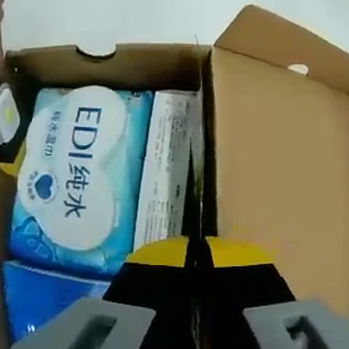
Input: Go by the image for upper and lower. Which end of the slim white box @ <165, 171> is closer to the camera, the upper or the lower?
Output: lower
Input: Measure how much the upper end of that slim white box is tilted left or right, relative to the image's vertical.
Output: 6 degrees right
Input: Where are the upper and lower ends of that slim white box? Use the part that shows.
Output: <175, 90> and <156, 253>
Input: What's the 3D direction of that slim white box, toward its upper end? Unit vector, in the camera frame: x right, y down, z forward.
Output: (0.10, -0.97, 0.21)
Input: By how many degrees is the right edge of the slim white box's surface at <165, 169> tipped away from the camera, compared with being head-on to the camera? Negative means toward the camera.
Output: -5
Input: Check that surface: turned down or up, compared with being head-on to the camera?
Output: up
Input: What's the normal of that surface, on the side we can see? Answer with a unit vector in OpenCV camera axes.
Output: (-0.06, -0.21, -0.98)
